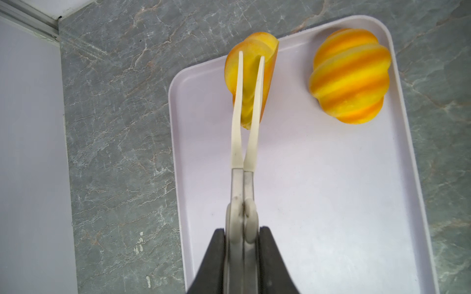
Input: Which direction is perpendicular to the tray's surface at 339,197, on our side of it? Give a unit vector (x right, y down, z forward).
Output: x=-0.29, y=-0.01, z=-0.96
